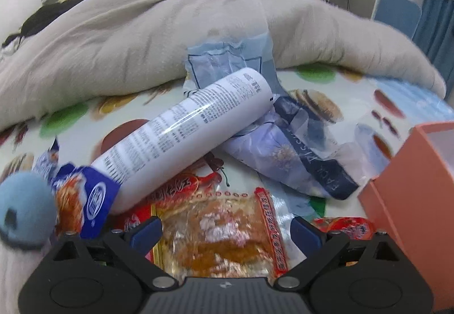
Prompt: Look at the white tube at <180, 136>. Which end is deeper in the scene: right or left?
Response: The right end.

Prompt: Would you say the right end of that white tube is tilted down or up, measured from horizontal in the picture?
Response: Up.

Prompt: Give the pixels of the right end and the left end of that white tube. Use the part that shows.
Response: <266, 81> and <99, 198>

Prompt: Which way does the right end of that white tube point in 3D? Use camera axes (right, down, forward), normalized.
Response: [0.77, -0.58, 0.26]

